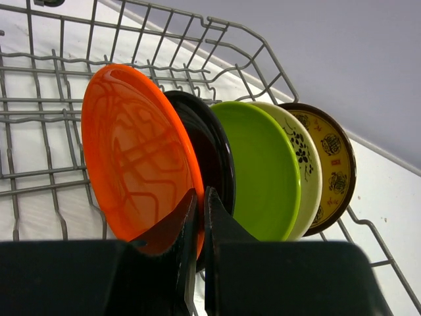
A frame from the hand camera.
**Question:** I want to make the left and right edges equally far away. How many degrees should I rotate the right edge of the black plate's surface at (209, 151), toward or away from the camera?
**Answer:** turn it away from the camera by 41°

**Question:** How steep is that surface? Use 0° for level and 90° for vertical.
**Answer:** 73°

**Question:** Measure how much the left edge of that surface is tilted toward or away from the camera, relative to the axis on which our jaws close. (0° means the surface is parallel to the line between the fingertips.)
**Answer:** away from the camera by 40°

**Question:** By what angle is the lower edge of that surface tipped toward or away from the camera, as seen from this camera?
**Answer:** toward the camera by 7°

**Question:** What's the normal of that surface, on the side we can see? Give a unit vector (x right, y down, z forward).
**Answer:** x=-0.66, y=-0.08, z=-0.75

